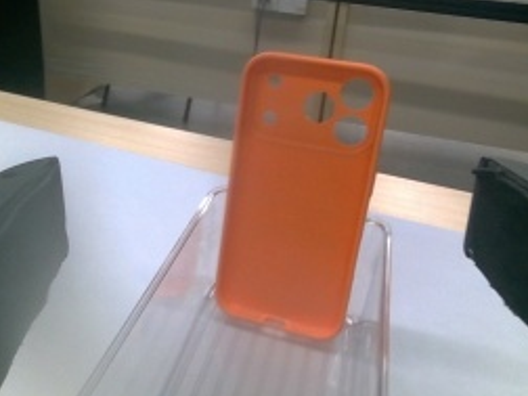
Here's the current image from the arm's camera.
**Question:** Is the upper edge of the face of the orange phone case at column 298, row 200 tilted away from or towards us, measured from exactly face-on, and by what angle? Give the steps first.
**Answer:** Normal (right, down, forward): x=-0.19, y=0.29, z=-0.94
Result: towards by 17 deg

